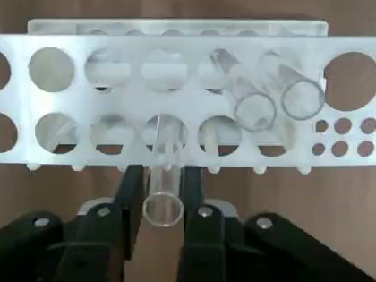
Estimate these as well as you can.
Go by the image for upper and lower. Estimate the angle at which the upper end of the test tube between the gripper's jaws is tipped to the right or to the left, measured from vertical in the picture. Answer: To the right by 6 deg
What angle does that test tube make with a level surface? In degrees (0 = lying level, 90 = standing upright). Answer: 84 deg
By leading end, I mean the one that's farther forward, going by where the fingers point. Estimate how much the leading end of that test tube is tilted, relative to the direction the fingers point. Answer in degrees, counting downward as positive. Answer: -12
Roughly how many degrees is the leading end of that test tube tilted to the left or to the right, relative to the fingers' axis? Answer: 0 deg
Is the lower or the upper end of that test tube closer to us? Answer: The lower end
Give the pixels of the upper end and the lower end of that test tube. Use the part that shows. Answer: (172,115) and (159,226)
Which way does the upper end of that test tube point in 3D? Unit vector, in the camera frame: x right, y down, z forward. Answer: x=0.01, y=-0.51, z=0.86
